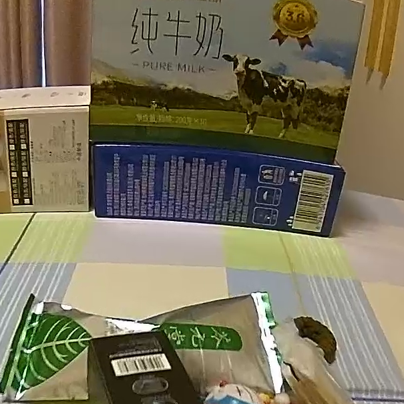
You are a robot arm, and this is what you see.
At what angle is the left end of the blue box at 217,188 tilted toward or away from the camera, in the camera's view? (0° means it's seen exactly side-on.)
toward the camera by 8 deg

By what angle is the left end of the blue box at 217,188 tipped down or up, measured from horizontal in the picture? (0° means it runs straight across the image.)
up by 7 deg

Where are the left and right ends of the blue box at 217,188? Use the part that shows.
91,177 and 340,208

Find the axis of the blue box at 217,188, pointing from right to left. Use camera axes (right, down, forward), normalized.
[-0.99, -0.11, -0.10]

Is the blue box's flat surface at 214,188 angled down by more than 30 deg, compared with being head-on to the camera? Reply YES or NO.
NO

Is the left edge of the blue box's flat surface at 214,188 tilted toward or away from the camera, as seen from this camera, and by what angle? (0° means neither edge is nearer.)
toward the camera by 5 deg

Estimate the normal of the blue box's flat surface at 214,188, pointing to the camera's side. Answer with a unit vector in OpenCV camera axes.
[0.05, 0.36, -0.93]

